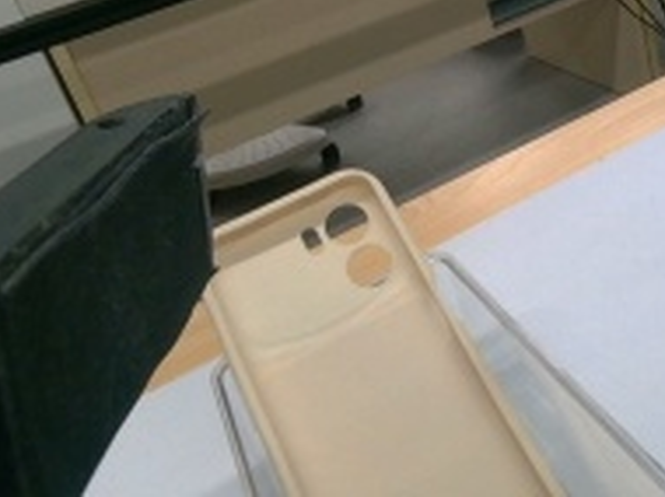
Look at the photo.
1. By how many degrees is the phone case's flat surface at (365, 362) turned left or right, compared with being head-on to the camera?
left by 5°
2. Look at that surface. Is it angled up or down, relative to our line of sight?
up
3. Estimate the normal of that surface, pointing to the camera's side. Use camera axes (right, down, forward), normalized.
(-0.11, -0.41, -0.90)
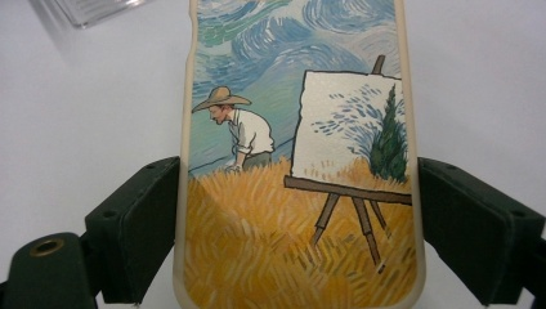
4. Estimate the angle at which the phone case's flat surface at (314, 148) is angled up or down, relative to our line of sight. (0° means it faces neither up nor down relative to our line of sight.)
up by 13°
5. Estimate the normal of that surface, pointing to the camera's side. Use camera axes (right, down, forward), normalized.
(-0.04, -0.20, -0.98)
